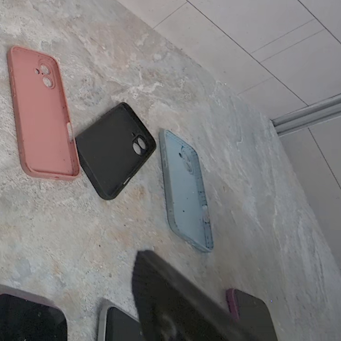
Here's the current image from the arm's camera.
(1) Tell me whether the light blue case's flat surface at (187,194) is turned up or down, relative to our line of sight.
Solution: Up
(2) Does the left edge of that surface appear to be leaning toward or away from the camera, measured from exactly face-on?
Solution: Toward
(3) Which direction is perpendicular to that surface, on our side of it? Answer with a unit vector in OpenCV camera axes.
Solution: [0.81, -0.34, -0.48]
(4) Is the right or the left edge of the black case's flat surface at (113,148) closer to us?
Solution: Left
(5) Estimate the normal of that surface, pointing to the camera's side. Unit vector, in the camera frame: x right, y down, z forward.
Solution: [0.82, -0.33, -0.47]
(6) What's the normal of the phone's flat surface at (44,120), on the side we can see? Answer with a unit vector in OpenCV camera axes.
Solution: [0.81, -0.34, -0.47]
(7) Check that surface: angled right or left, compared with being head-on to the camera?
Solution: Right
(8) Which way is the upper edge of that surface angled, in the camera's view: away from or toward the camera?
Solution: Away
